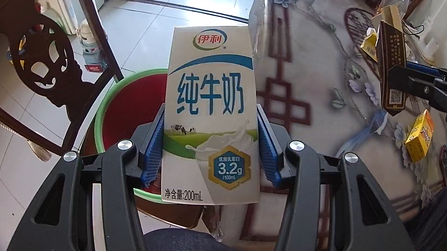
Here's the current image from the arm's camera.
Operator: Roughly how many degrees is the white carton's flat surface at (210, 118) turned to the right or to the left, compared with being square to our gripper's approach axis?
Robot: 2° to the left
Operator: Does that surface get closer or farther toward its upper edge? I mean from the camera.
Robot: farther
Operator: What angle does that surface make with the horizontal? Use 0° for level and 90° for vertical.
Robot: 15°
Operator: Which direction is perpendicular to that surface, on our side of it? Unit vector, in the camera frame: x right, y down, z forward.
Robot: x=0.05, y=-0.12, z=-0.99
